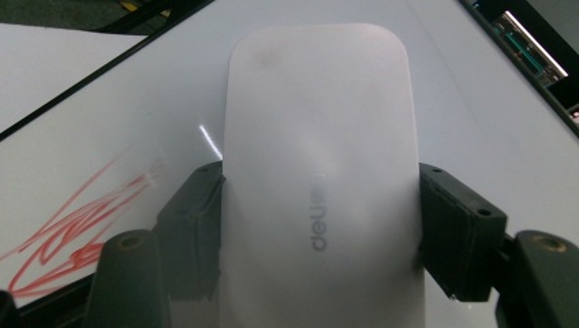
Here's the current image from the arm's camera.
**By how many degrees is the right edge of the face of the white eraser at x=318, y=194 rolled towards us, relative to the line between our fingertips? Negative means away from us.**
4

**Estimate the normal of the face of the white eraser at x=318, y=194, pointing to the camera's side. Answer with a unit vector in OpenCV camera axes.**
(-0.06, -0.20, -0.98)

